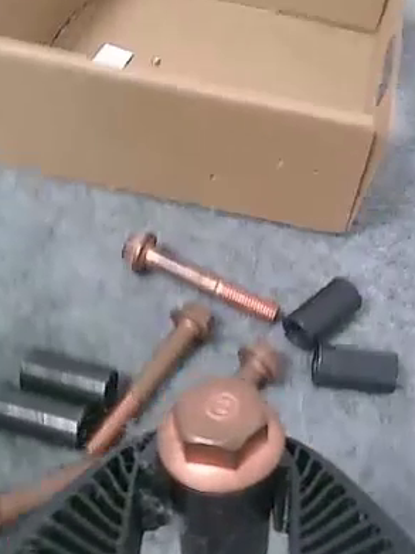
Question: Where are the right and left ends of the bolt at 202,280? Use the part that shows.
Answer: 278,315 and 124,243

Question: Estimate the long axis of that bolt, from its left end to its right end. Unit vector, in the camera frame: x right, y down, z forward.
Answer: x=0.89, y=0.41, z=-0.17

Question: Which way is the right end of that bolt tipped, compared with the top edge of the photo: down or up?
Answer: down

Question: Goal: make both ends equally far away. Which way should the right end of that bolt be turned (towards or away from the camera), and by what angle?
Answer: turn it away from the camera by 10 degrees

